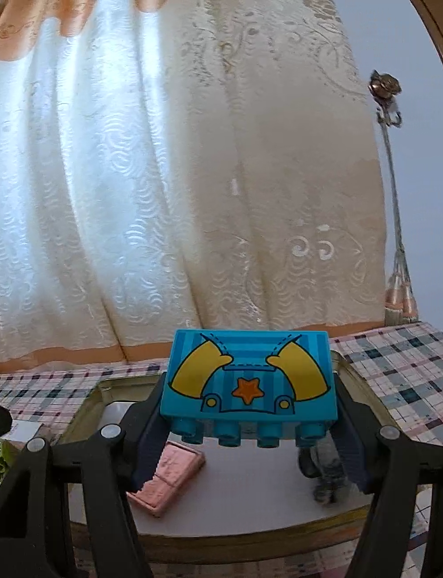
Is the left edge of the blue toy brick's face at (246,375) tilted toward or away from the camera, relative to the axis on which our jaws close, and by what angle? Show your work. Normal (right, down, forward): [-0.11, -0.69, -0.72]
Line between the fingertips: [1.00, 0.00, -0.10]
Result: Away by 2 degrees.
